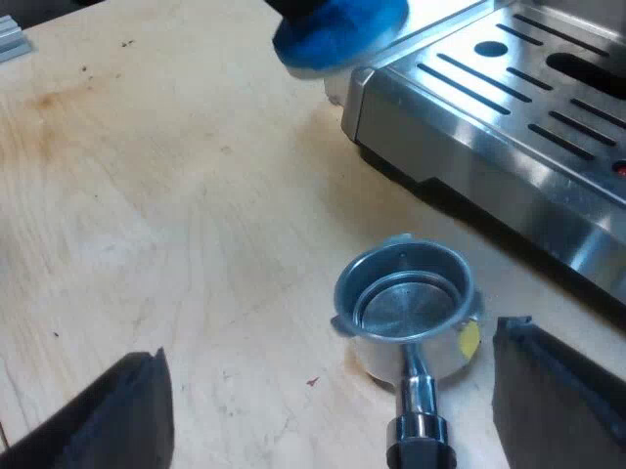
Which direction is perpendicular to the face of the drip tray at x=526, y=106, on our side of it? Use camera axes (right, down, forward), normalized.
(-0.11, -0.69, -0.72)
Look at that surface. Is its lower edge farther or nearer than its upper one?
Nearer
